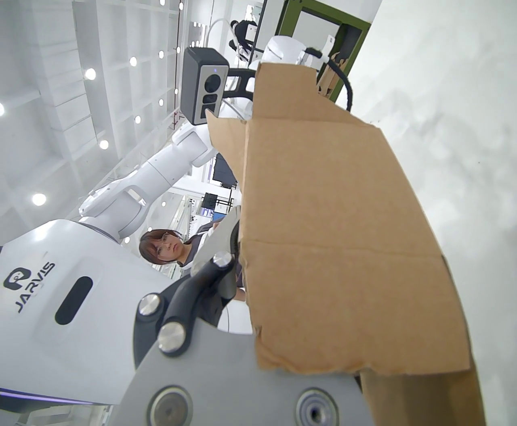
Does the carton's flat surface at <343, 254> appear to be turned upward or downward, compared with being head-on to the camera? Up.
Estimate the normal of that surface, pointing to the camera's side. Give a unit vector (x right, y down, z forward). (-0.01, -0.52, -0.85)
